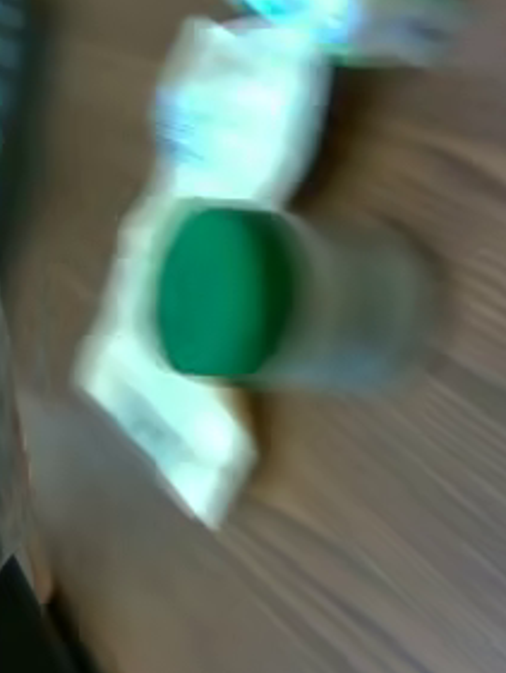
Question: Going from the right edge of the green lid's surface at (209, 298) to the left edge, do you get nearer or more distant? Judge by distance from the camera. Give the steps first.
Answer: Normal (right, down, forward): [-0.73, -0.07, -0.68]
Result: more distant

